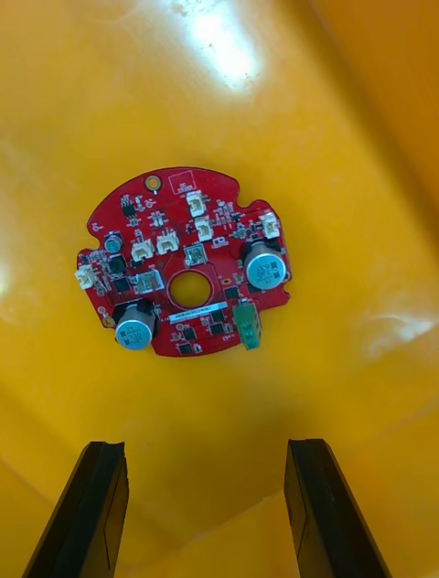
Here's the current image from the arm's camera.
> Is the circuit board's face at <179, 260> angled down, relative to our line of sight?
yes
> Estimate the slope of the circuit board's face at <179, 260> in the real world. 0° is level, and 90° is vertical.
6°
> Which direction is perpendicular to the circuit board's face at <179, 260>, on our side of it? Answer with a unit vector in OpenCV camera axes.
[0.01, 0.41, -0.91]
